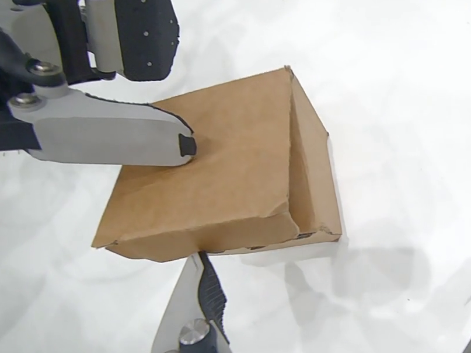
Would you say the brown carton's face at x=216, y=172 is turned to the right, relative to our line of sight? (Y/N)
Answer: N
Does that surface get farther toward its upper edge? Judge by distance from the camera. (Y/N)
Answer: Y
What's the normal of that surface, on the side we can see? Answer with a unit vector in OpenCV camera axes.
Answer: [-0.50, -0.55, -0.67]
